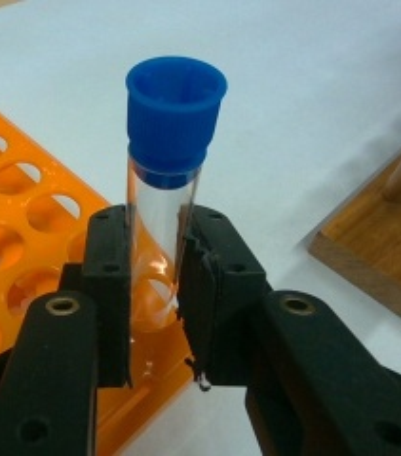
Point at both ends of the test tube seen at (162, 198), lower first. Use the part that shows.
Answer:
(149, 332) and (176, 57)
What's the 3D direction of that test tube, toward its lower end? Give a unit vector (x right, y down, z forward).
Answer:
x=-0.14, y=0.69, z=0.71
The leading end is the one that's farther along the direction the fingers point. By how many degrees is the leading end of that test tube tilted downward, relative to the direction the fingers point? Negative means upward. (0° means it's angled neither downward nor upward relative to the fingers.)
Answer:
61
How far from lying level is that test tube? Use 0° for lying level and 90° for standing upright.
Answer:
86°
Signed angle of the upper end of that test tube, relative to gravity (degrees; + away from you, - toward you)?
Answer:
4
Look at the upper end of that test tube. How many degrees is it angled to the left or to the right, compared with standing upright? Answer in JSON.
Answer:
{"direction": "left", "degrees": 2}
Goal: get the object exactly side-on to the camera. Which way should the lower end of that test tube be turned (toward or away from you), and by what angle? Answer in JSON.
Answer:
{"turn": "toward", "degrees": 47}
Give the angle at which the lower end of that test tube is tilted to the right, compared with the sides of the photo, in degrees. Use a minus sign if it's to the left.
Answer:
-6
